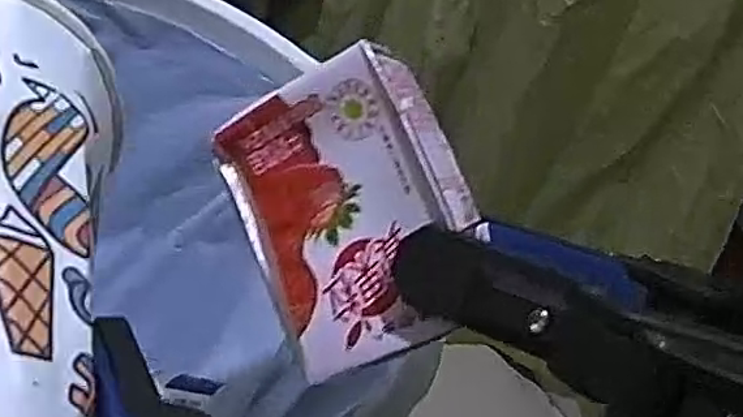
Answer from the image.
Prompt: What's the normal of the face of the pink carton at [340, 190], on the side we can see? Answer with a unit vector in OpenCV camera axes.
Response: [-0.31, 0.23, -0.92]

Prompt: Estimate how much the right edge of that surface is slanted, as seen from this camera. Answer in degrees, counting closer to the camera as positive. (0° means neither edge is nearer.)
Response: 21

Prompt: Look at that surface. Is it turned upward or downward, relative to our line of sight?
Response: Down

